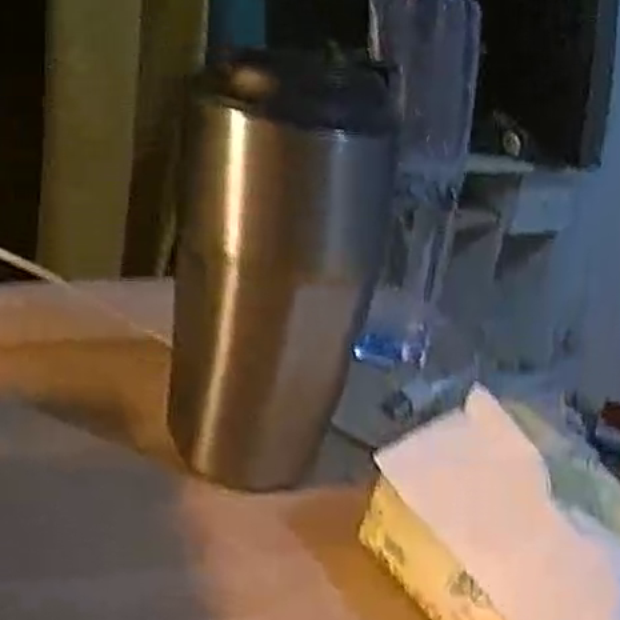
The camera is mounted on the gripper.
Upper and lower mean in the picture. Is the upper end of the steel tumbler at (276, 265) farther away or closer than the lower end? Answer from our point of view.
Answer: Closer
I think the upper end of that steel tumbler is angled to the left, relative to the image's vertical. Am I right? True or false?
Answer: False
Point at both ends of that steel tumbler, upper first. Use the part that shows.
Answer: (301, 41) and (226, 487)
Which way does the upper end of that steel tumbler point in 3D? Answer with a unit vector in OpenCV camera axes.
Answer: [0.22, -0.87, -0.43]
